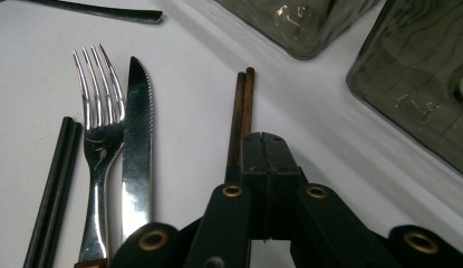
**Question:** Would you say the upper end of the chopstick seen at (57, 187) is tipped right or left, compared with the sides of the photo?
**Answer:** right

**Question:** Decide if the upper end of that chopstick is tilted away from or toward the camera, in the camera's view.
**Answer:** away

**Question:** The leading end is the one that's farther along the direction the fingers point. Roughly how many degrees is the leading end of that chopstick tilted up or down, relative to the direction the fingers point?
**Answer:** 48 degrees up

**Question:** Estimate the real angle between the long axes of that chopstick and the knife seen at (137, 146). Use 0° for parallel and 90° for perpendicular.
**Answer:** 5 degrees

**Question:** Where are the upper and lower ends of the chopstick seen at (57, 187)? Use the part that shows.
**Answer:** (73, 118) and (37, 267)

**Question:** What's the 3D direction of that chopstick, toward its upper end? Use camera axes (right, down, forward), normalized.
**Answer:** [-0.06, -0.91, 0.41]

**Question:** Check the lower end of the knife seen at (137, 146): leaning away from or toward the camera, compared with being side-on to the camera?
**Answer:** toward

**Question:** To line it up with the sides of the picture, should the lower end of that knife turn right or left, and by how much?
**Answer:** turn it 2 degrees right

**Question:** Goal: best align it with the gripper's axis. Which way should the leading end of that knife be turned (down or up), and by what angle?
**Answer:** turn it 46 degrees down

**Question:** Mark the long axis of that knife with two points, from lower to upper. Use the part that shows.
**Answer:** (135, 239) and (141, 58)

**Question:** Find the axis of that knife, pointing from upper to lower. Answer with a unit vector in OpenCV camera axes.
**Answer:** [0.14, 0.89, -0.43]

